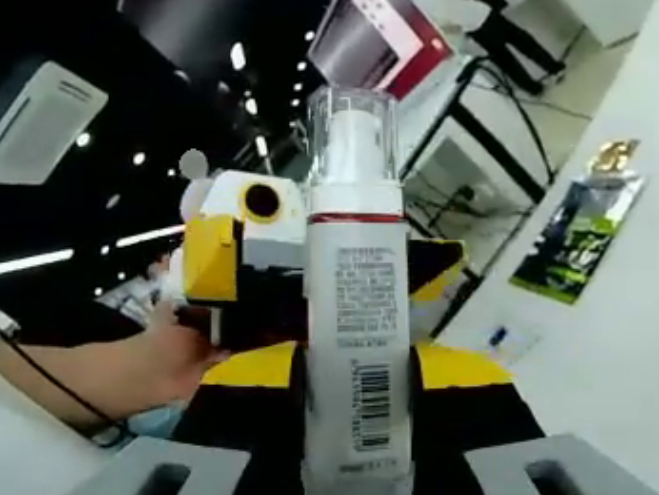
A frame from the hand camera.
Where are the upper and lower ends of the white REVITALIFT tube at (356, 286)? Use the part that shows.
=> (352, 88) and (360, 481)
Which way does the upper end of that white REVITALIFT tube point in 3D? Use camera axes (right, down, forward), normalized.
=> x=-0.01, y=-1.00, z=0.07
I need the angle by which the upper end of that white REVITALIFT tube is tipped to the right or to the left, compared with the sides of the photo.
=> 1 degree to the left.
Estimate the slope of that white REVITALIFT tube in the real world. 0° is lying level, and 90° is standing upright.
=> 41 degrees.
